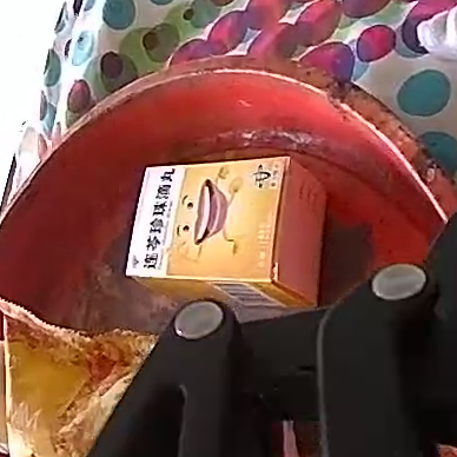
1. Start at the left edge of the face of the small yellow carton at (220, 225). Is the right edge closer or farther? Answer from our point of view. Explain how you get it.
Normal (right, down, forward): x=-0.63, y=-0.37, z=-0.68
Result: Closer
